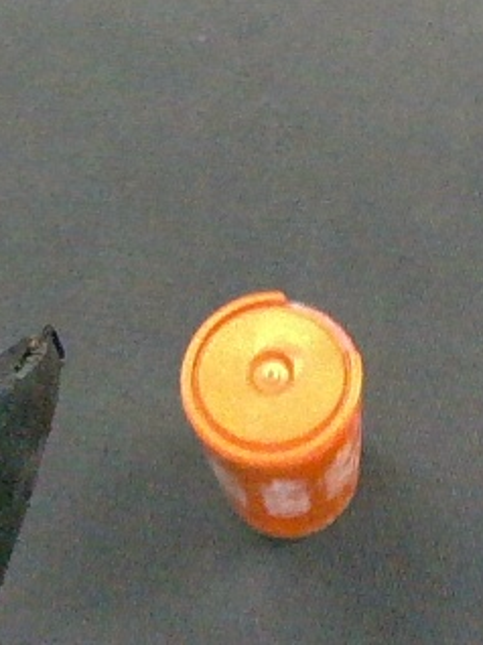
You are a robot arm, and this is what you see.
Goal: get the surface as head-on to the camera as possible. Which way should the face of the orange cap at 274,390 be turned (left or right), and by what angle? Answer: Turn it right by 4 deg
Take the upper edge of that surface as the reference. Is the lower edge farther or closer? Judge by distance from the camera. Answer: Closer
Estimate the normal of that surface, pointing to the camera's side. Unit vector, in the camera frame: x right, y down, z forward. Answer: (-0.09, -0.41, -0.91)
